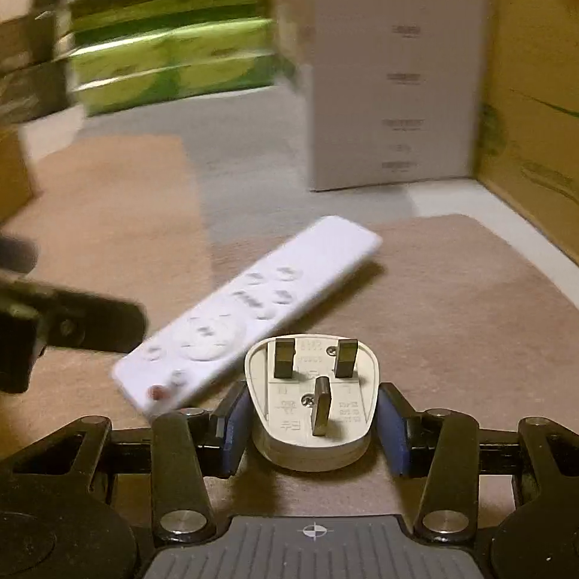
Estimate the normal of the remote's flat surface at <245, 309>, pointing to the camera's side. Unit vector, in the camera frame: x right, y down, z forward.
x=-0.07, y=-0.70, z=-0.71
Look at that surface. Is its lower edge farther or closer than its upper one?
closer
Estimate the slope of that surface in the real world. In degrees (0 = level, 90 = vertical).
6°
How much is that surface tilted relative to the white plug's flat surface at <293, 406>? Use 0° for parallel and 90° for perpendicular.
8°
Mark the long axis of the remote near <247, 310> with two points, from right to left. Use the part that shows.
<367, 220> and <129, 401>
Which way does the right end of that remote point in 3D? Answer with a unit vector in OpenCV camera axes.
x=0.70, y=-0.54, z=0.46
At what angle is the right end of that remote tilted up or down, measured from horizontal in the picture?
up by 37°
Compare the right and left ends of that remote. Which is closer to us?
the left end
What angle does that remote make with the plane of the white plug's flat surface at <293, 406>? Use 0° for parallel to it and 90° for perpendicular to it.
8°
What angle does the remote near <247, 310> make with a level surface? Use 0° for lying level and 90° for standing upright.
5°
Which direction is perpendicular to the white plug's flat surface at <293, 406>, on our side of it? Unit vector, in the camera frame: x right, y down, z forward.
x=0.00, y=-0.78, z=-0.62
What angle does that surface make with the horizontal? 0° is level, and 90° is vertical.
3°
